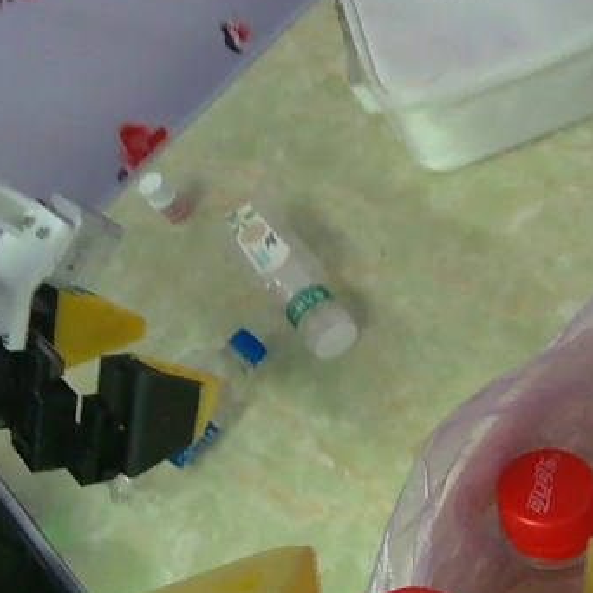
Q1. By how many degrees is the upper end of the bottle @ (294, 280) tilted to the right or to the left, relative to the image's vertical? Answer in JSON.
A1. {"direction": "left", "degrees": 34}

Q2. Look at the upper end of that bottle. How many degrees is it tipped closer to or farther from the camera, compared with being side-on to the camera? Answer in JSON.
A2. {"direction": "farther", "degrees": 30}

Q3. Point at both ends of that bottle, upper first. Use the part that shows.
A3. (243, 205) and (344, 352)

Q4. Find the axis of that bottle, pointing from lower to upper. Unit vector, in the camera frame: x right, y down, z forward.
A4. (-0.49, -0.73, 0.48)

